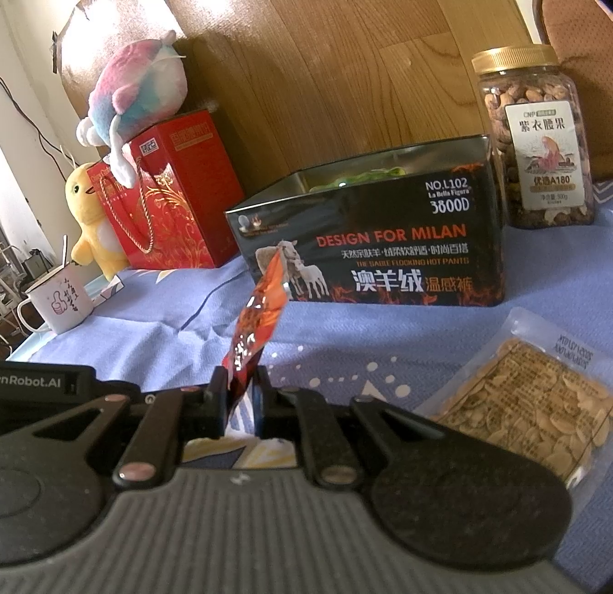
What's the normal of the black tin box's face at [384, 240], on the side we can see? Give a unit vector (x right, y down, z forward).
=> [-0.50, 0.53, -0.68]
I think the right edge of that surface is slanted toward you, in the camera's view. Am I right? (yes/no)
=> Yes
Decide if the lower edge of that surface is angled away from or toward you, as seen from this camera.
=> Away from me
